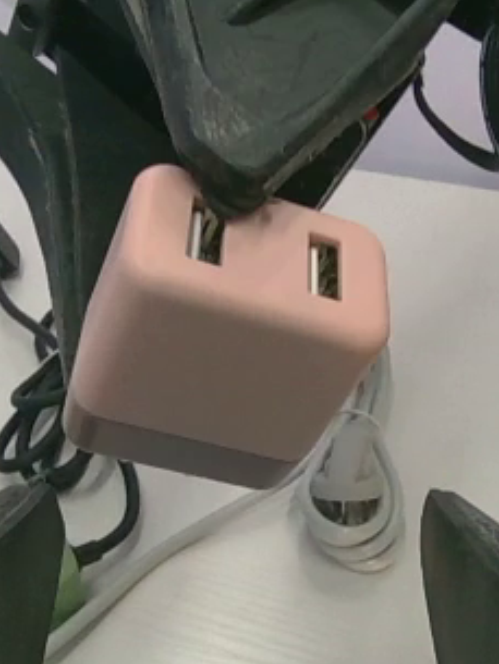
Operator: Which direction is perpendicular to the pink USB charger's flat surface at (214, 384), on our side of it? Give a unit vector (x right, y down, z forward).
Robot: (-0.04, 0.70, -0.72)
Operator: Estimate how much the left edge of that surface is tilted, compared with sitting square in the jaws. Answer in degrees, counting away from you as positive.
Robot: 1
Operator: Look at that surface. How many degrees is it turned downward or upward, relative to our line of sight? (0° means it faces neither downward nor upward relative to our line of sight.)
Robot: down by 48 degrees
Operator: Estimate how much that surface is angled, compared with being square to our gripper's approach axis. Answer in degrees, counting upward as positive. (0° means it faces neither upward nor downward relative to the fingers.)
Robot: 2
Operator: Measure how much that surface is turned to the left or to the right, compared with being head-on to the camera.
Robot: left by 6 degrees
